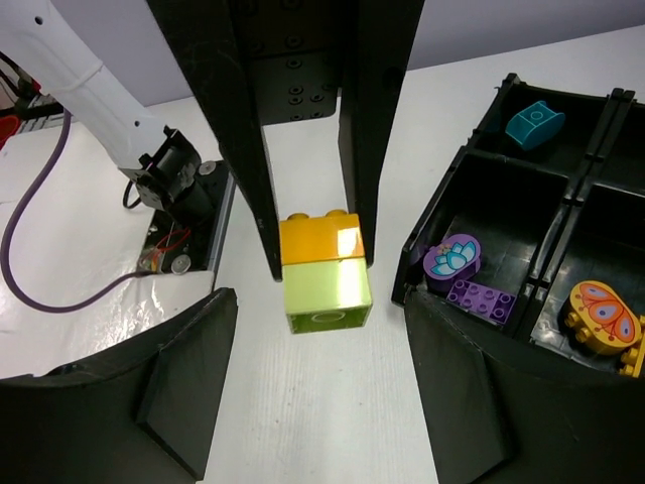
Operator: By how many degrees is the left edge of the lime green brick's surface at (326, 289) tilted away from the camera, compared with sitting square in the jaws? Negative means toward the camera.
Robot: -2
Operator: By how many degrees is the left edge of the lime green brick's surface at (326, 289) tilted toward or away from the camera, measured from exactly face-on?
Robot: 2 degrees toward.
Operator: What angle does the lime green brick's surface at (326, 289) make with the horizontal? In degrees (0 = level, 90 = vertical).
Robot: 18 degrees.
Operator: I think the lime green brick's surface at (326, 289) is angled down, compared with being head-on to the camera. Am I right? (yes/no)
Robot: No.
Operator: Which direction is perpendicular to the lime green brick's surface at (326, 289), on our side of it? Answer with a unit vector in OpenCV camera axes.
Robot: (0.02, -0.41, -0.91)
